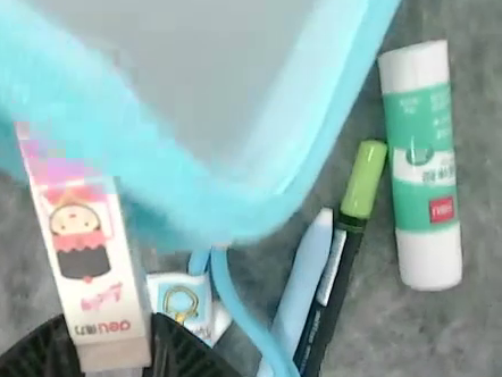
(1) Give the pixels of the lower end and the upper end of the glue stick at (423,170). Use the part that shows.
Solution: (434,291) and (411,45)
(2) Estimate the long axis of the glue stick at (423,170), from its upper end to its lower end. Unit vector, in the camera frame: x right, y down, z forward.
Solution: x=0.19, y=0.96, z=0.22
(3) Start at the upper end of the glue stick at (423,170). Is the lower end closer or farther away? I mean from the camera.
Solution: Farther away
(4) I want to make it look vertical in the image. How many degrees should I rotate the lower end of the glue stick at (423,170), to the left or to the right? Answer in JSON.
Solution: {"turn": "left", "degrees": 5}
